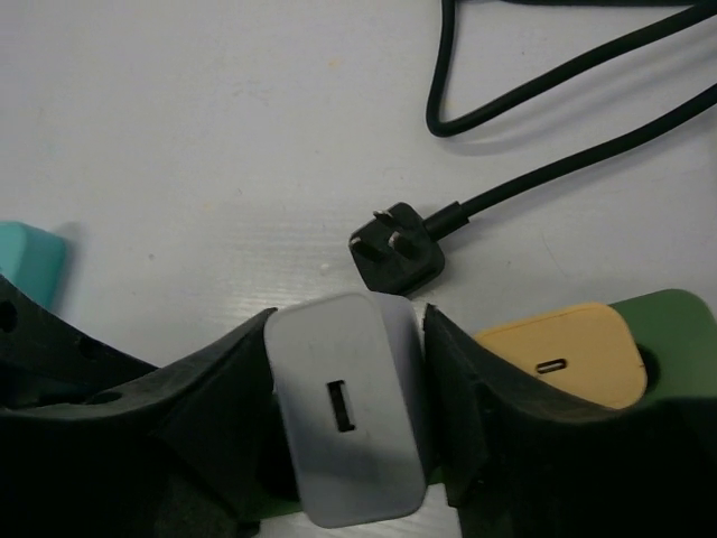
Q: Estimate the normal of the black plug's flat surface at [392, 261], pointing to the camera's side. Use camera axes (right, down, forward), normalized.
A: (-0.30, -0.23, -0.92)
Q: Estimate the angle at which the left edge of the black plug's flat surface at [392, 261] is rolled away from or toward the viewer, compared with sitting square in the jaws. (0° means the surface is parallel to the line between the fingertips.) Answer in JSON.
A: {"direction": "away", "degrees": 16}
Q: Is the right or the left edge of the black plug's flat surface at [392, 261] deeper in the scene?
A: left
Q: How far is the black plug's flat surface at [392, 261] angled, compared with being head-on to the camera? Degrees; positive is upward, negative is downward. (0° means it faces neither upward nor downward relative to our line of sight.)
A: 15
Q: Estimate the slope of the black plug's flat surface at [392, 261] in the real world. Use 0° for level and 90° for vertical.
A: 0°
